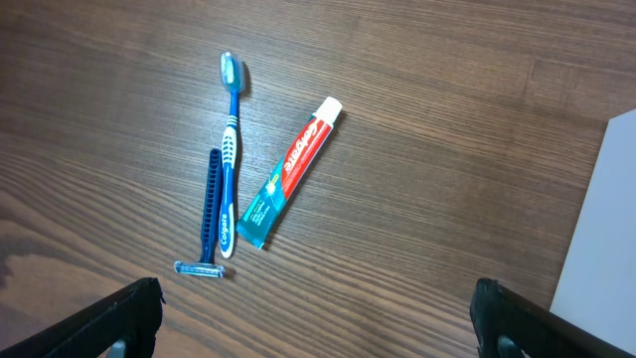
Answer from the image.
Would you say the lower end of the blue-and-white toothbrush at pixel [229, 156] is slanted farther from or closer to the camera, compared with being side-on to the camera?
Closer
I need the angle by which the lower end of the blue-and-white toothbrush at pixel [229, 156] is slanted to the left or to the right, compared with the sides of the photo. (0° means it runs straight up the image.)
3° left
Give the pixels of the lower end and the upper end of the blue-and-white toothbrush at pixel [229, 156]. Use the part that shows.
[224, 257] and [236, 53]
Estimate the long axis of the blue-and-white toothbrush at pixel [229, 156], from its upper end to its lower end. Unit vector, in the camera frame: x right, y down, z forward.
[-0.02, 0.99, -0.15]
